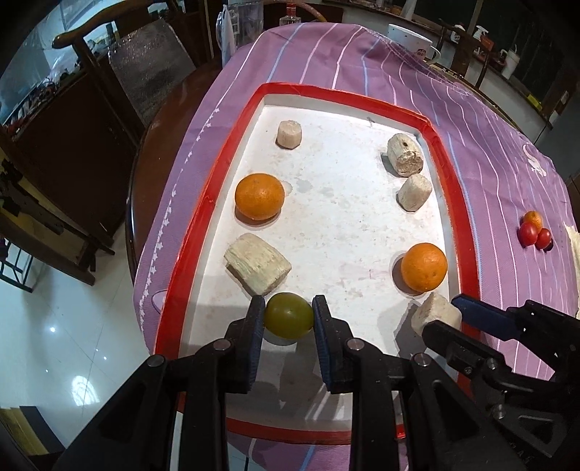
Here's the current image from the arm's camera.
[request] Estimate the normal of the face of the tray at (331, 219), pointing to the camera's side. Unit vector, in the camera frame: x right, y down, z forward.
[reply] (0.04, -0.42, -0.91)
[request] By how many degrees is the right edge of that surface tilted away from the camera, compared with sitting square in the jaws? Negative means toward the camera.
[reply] 1
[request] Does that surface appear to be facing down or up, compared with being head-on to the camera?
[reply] Up.
